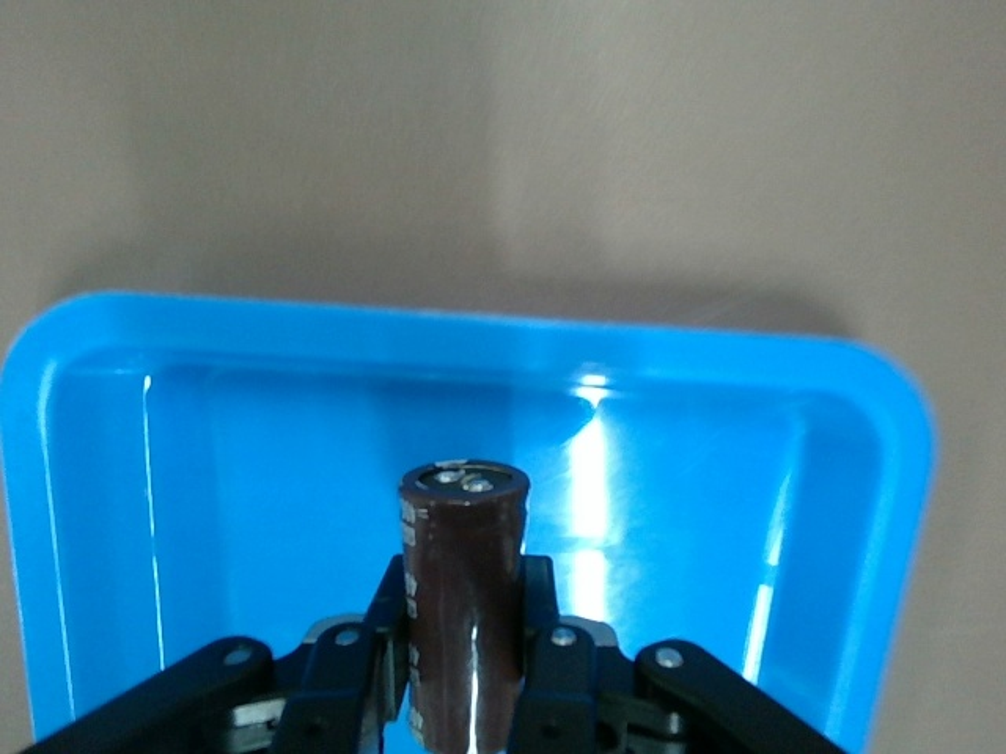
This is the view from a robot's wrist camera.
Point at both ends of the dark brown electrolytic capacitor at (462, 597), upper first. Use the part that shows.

(462, 461) and (463, 753)

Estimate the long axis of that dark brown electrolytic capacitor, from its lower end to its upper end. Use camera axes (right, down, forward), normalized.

(0.00, -1.00, -0.07)

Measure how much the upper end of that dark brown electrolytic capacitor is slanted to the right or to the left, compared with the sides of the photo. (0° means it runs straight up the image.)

0°.

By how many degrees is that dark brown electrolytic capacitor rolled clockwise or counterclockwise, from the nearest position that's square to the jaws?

CW by 1°.

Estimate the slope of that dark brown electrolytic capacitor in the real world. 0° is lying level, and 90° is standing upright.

8°.

